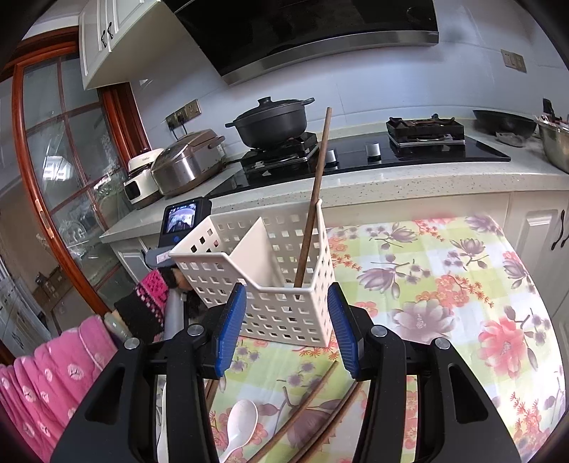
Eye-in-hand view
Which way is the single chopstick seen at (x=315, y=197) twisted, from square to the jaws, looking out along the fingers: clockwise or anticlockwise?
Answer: clockwise
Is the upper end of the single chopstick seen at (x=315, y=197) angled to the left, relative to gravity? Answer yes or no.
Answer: no
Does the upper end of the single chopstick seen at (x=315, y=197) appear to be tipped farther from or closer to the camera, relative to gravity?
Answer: farther from the camera
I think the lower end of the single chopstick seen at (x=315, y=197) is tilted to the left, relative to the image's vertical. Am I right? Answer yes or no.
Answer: yes
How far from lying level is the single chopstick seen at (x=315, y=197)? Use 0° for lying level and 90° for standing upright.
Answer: 58°
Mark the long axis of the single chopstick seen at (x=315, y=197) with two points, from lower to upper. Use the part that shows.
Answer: (x=297, y=287) and (x=329, y=107)
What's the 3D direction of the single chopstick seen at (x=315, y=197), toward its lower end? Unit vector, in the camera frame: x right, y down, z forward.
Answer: (-0.16, 0.97, 0.17)
